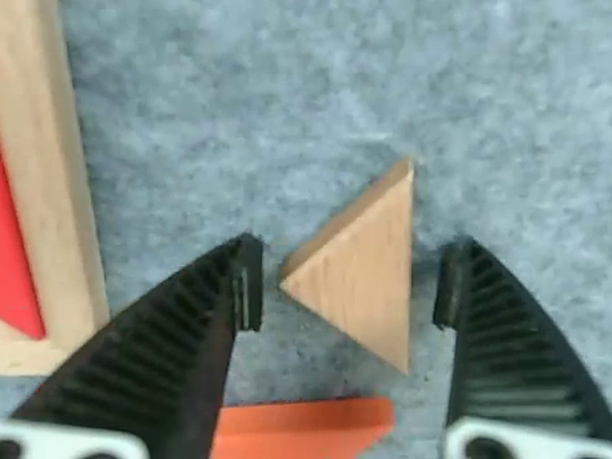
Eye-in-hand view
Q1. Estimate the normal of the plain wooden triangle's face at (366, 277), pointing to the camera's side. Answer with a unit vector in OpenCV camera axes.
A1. (0.03, 0.60, -0.80)

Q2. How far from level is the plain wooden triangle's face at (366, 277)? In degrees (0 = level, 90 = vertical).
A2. 2 degrees

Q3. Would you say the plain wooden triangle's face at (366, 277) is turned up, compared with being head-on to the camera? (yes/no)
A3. No

